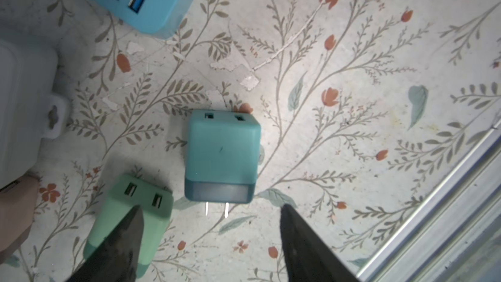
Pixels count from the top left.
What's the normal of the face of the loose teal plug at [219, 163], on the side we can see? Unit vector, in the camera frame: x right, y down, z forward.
x=0.21, y=0.36, z=-0.91
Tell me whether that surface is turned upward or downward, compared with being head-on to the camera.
Downward
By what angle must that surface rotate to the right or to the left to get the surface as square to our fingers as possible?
Turn it to the left by 1°
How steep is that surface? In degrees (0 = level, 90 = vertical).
2°
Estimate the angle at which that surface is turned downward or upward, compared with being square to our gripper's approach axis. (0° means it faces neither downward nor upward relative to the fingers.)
Upward by 16°
